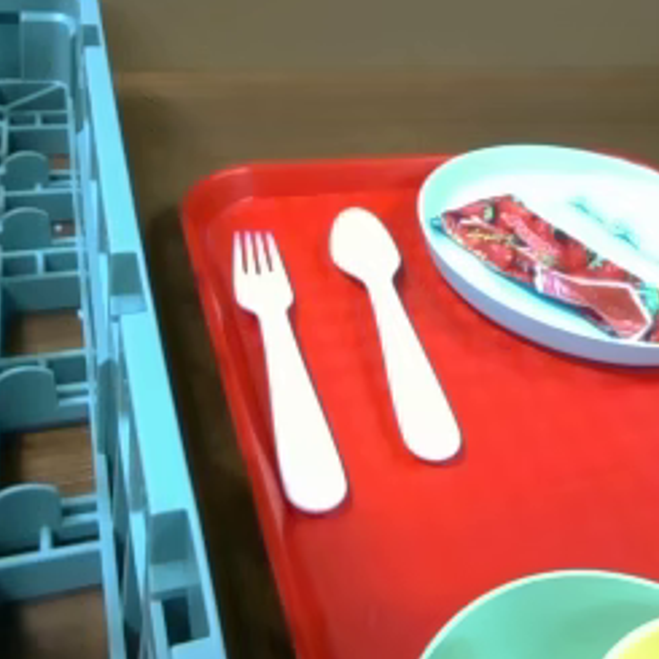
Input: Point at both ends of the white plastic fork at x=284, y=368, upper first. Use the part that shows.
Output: x=249, y=231 and x=322, y=512
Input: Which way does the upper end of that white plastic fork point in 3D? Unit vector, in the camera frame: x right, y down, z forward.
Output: [-0.22, -0.64, 0.73]
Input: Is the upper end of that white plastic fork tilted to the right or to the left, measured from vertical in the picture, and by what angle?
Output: left by 15 degrees
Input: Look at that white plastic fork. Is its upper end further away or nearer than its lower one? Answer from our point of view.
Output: further away
